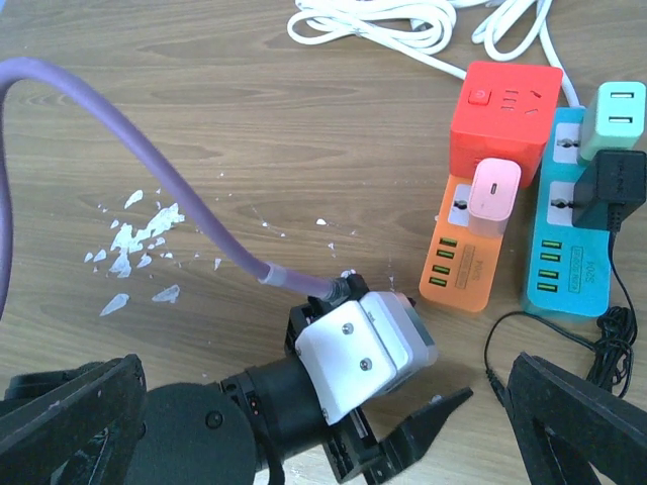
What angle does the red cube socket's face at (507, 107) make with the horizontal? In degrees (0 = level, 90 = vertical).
2°.
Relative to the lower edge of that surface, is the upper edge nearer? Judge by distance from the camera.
Nope.
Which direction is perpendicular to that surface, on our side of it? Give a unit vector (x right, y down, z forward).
(-0.29, -0.33, -0.90)
